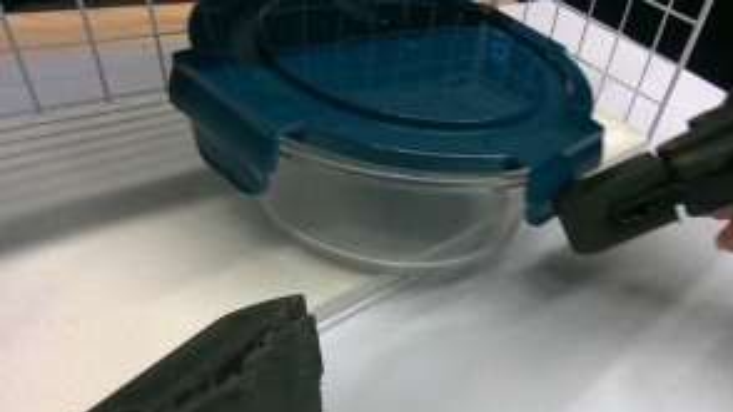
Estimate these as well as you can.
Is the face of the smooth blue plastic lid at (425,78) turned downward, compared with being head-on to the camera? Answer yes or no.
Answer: No.
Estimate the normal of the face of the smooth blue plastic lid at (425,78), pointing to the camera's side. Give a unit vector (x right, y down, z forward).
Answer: (0.03, -0.81, -0.58)
